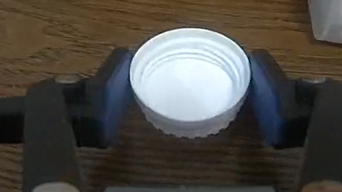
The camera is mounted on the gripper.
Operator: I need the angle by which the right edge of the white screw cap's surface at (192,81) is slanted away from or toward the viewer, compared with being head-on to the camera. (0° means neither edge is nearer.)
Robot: 2 degrees toward the viewer
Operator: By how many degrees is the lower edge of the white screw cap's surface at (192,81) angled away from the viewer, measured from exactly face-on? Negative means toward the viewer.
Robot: -29
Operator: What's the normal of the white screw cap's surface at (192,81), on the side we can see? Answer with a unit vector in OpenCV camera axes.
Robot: x=-0.07, y=-0.47, z=-0.88
